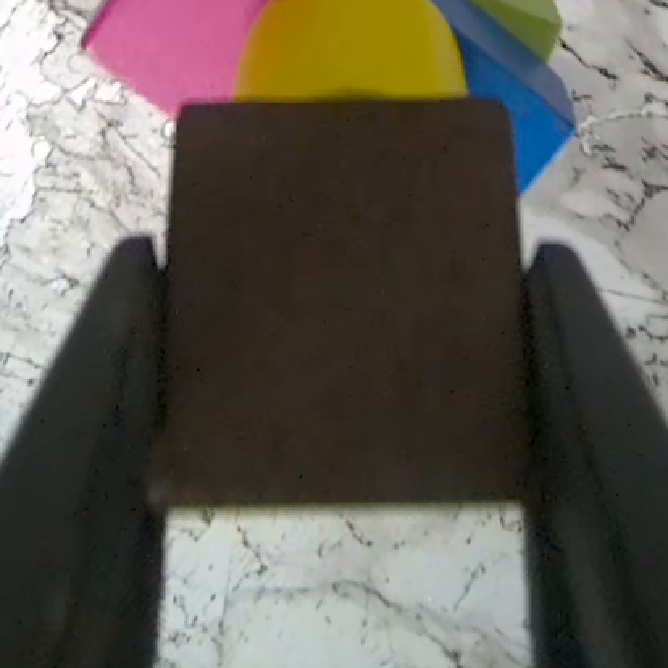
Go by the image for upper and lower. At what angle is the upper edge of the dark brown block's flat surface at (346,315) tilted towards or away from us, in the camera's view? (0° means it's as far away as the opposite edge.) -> away by 4 degrees
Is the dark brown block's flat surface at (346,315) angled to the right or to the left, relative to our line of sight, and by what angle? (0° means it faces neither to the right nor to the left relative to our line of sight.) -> left by 3 degrees
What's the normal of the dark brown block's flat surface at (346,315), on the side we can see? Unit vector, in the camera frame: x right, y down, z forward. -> [-0.06, -0.05, -1.00]
